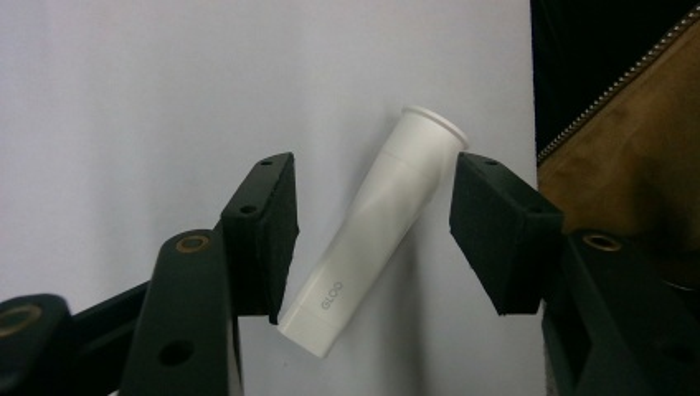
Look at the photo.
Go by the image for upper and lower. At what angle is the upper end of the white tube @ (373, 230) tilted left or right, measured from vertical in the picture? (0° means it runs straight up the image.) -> 32 degrees right
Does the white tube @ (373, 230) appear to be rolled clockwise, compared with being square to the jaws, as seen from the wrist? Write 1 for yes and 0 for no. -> 1
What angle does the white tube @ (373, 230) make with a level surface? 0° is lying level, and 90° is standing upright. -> 2 degrees
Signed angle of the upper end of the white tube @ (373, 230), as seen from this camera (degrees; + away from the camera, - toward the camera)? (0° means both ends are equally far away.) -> -7
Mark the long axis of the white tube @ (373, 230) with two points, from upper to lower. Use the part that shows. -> (442, 118) and (301, 345)
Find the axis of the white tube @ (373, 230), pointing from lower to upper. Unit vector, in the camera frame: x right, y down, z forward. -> [0.52, -0.85, -0.06]
